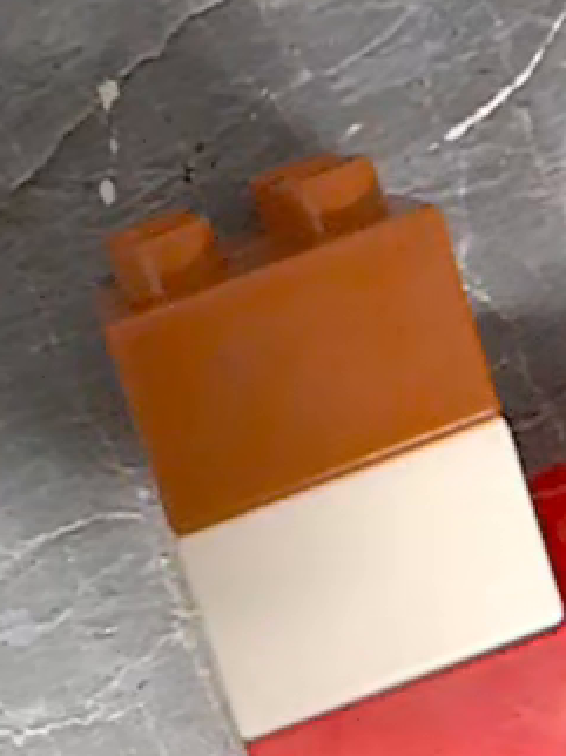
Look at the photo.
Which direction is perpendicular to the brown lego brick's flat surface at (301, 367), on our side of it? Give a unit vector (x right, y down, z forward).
x=0.14, y=0.11, z=-0.98
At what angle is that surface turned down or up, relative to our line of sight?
down by 6 deg
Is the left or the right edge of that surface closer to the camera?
left
